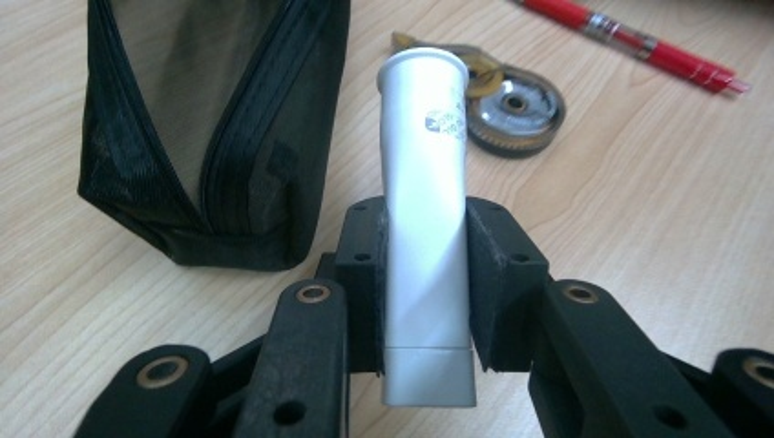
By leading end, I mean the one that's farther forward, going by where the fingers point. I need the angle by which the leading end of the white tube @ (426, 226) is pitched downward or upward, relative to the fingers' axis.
55 degrees upward

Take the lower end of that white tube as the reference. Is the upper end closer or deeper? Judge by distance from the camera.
deeper

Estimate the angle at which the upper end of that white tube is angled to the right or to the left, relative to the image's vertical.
2 degrees to the left

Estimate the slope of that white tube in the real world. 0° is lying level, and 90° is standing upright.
11 degrees

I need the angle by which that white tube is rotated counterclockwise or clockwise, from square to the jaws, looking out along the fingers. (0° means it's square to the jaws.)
0 degrees

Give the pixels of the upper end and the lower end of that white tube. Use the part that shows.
(421, 49) and (430, 406)

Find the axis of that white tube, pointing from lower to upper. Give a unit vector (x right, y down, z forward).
(0.00, -0.95, 0.31)

